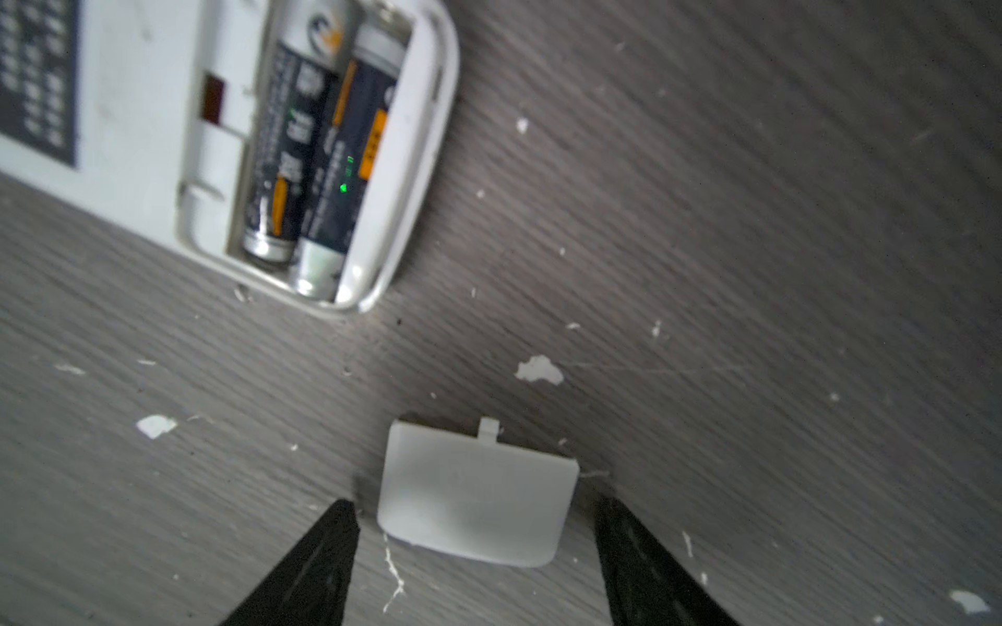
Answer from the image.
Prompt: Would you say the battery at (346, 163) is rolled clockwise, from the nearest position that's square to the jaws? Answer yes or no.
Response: Yes.

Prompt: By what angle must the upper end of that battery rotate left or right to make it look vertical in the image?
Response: Turn it 16° left.

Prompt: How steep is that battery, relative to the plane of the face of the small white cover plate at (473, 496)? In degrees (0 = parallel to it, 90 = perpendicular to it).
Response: 1°.

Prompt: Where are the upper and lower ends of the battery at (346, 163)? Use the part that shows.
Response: (391, 5) and (308, 297)

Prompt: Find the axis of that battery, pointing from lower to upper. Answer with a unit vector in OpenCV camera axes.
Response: x=0.40, y=-0.89, z=-0.21

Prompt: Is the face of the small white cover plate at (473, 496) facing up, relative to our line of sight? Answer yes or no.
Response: No.

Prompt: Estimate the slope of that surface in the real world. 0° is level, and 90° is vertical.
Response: 4°.

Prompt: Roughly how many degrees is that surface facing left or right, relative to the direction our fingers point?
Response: 3° left.

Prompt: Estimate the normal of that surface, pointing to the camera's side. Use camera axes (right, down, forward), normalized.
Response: x=0.02, y=0.24, z=-0.97

